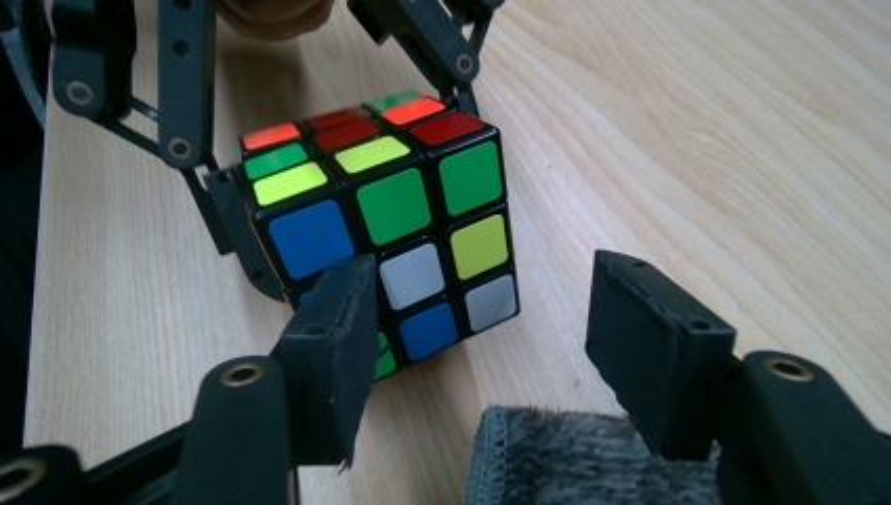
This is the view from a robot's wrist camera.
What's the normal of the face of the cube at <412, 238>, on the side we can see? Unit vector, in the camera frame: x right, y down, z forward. x=0.40, y=0.42, z=-0.82
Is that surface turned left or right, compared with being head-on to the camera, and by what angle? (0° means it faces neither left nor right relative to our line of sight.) 22° right
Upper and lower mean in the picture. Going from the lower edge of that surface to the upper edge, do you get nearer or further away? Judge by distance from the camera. Nearer
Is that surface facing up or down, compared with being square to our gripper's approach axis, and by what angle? 9° down
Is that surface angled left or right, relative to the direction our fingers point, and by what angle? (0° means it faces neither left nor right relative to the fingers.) 24° right
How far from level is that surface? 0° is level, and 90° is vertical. 60°
